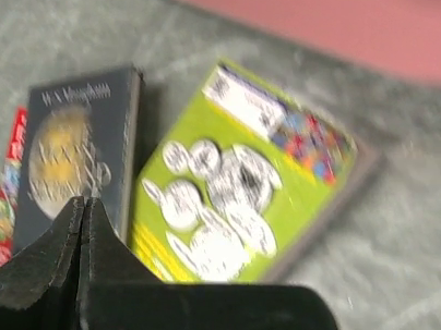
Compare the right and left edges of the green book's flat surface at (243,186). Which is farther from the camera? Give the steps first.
Normal (right, down, forward): [-0.51, -0.15, -0.85]
Result: The left edge.
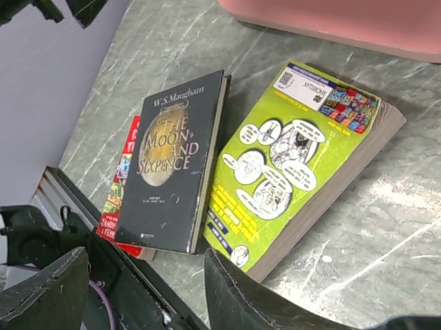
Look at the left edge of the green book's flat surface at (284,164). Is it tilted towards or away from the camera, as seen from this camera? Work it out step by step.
Normal (right, down, forward): [-0.66, -0.33, -0.68]
Result: Away from the camera.
